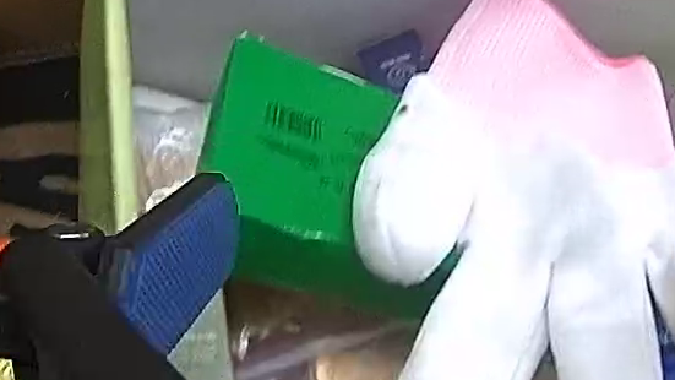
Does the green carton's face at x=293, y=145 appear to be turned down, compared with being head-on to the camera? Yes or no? No.
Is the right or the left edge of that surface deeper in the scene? Right.
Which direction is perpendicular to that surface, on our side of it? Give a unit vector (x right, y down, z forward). [0.38, -0.63, -0.68]
